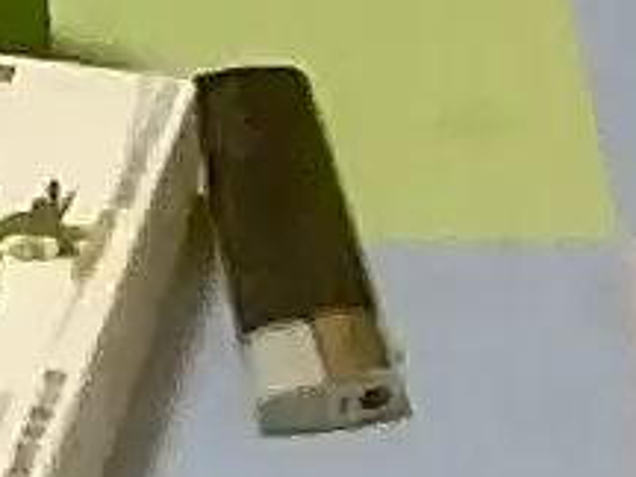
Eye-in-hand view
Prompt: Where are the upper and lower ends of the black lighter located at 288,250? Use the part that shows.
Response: 243,63 and 332,437

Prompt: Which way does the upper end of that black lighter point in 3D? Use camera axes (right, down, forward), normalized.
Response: [-0.17, -0.67, 0.72]

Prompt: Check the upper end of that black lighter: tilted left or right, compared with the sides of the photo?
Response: left

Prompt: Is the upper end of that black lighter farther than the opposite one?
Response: yes

